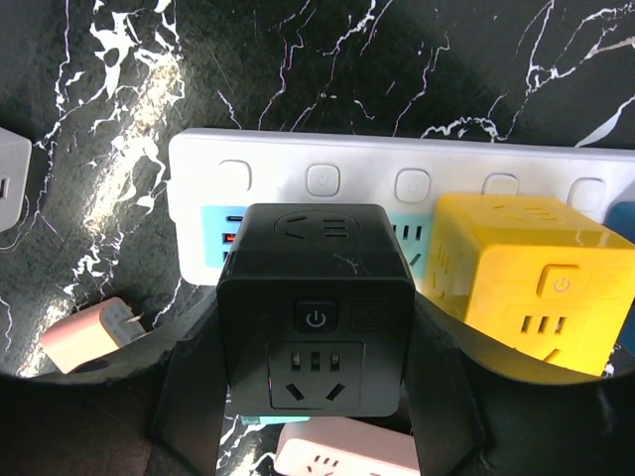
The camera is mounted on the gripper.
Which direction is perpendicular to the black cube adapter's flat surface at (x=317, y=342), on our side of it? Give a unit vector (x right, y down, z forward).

x=0.00, y=0.33, z=-0.94

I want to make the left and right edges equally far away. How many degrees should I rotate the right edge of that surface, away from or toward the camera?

0°

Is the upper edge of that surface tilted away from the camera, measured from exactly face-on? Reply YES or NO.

NO

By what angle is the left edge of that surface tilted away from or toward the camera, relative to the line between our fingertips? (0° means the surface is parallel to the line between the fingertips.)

toward the camera by 1°

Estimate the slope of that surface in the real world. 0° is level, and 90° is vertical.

2°

